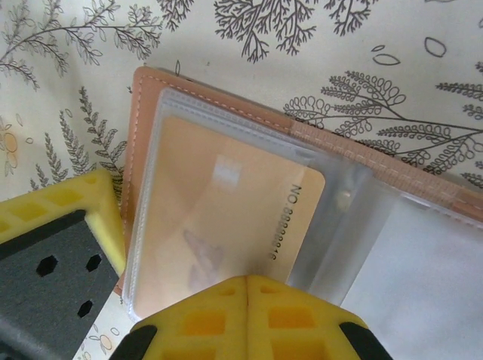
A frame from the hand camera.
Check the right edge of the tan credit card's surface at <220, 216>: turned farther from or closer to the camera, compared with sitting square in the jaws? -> Closer.
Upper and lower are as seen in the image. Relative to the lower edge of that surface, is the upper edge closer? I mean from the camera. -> Yes.
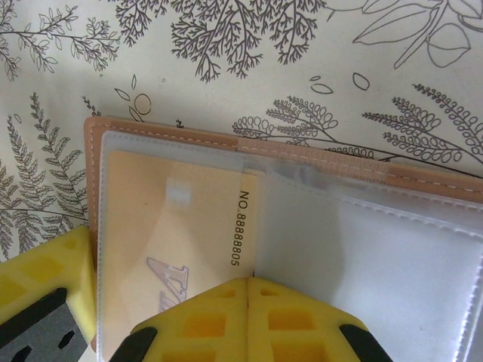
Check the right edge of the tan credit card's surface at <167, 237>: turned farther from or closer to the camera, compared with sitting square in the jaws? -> Closer.
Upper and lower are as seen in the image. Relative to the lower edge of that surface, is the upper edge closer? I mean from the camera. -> Yes.
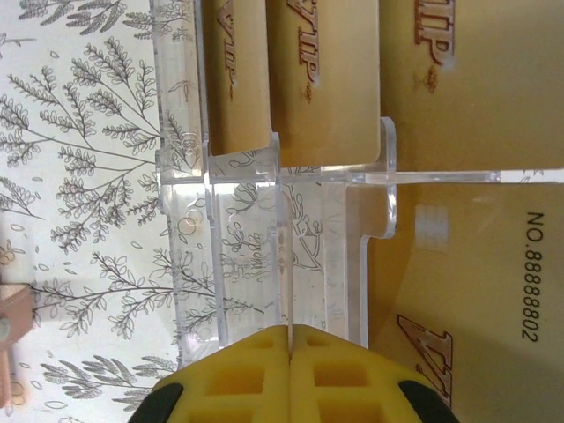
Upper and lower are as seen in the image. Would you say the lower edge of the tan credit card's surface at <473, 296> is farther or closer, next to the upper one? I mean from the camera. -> Farther.
